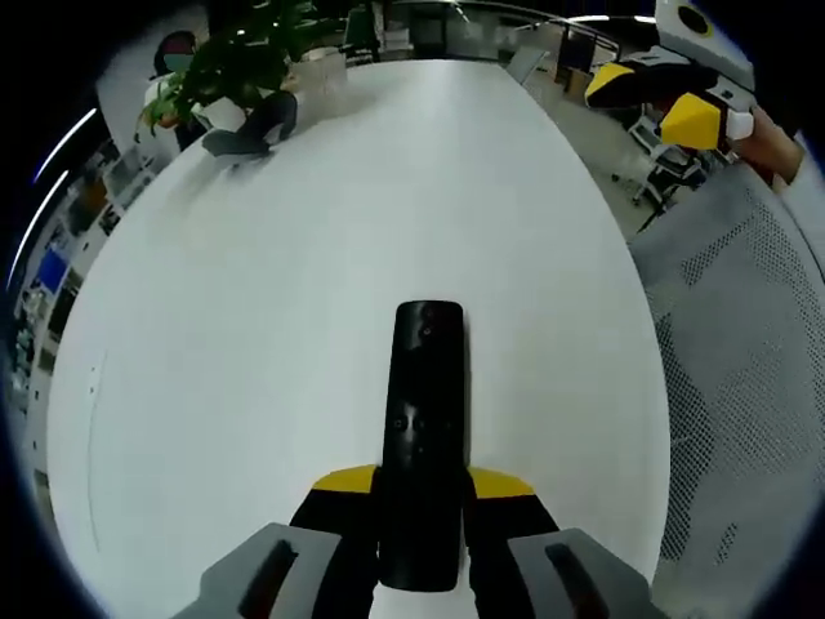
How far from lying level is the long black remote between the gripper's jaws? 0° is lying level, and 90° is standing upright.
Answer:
0 degrees
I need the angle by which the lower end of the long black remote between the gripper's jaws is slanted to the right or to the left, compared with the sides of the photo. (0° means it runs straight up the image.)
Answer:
2 degrees left
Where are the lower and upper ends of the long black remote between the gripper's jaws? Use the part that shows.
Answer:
<420, 591> and <428, 300>
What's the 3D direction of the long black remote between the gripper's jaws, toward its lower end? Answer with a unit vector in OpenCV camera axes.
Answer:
(-0.05, 0.86, -0.51)
